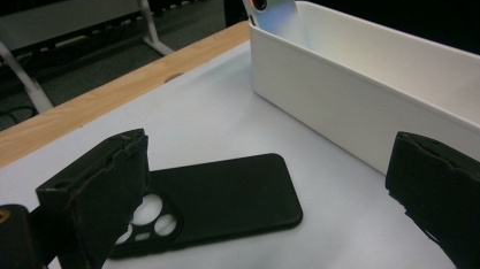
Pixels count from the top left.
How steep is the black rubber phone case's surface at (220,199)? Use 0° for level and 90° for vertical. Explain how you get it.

Normal (right, down, forward): (-0.02, -0.68, -0.74)
Up: (-0.03, -0.68, -0.73)
Result: 1 deg

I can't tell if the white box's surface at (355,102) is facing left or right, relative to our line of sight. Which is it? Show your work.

Normal (right, down, forward): (-0.74, 0.54, -0.40)
Result: Left

